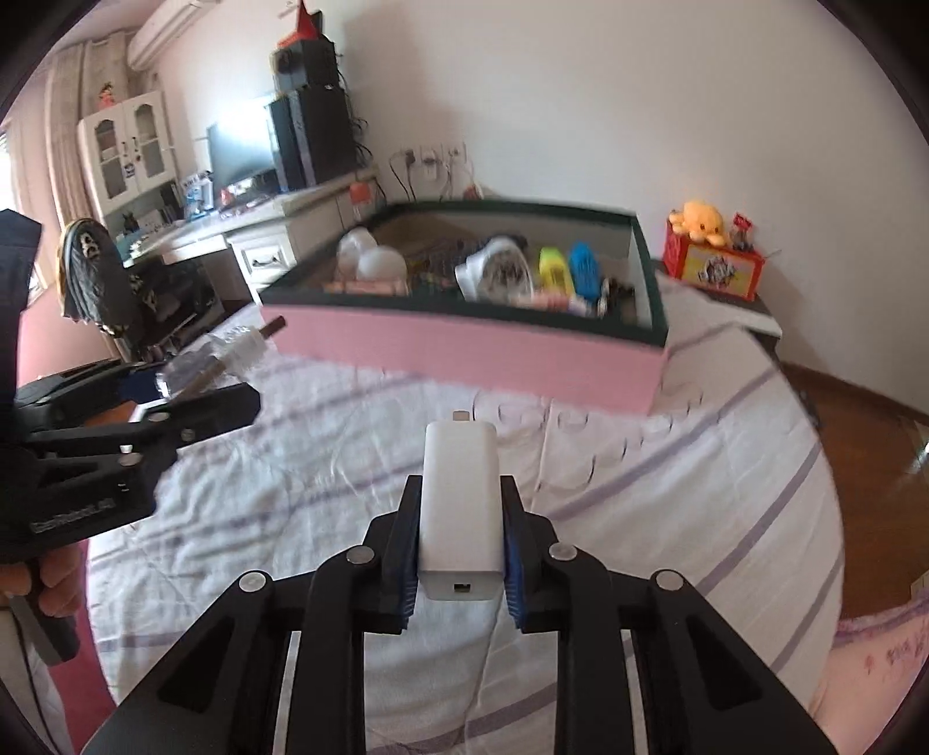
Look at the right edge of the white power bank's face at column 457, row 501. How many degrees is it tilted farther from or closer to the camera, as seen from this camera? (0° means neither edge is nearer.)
1 degree closer.
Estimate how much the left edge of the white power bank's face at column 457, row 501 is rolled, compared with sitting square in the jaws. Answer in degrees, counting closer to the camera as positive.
-1
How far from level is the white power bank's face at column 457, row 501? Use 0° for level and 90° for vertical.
5 degrees.
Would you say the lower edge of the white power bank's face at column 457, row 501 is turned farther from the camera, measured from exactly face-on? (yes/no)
No.
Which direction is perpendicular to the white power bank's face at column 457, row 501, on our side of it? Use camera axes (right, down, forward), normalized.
x=0.00, y=-0.72, z=-0.69
